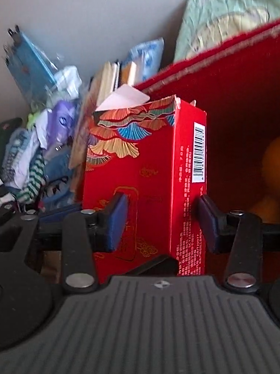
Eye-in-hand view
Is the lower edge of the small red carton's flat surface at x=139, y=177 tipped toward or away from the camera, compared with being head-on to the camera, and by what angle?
4 degrees toward.
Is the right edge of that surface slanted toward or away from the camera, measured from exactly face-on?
Toward.
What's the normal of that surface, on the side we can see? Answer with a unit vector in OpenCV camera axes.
(-0.66, -0.02, -0.75)
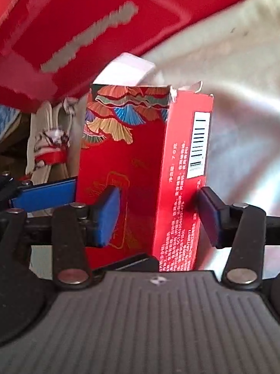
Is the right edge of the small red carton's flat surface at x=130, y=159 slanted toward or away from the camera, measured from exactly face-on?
Toward.
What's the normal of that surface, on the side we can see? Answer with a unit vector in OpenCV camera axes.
(-0.72, 0.07, -0.69)
